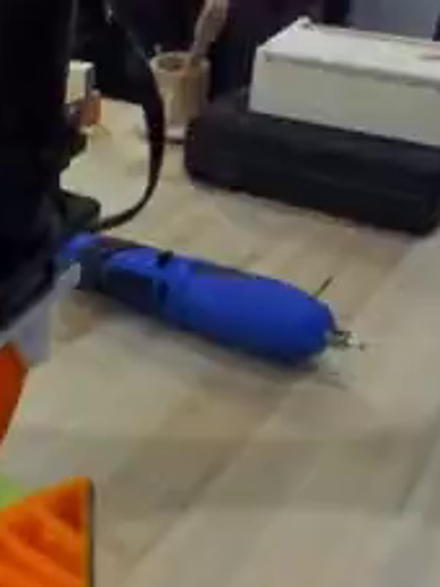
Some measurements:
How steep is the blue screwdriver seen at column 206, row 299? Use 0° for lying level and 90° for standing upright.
1°
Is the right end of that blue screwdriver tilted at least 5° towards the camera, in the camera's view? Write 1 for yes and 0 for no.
1
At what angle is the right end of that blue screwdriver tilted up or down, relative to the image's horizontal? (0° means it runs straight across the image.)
18° down
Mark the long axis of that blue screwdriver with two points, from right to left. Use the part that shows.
column 352, row 347 and column 63, row 251
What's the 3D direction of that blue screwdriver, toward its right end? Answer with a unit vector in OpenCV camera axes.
[0.85, 0.29, -0.44]
